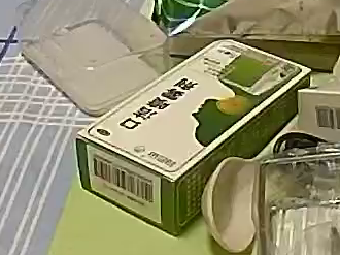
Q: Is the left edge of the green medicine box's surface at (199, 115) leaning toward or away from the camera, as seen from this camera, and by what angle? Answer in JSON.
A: {"direction": "toward", "degrees": 3}
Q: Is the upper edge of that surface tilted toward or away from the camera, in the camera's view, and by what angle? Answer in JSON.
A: {"direction": "away", "degrees": 55}
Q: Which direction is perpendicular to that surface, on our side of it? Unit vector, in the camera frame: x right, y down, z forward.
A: (0.00, -0.81, -0.58)
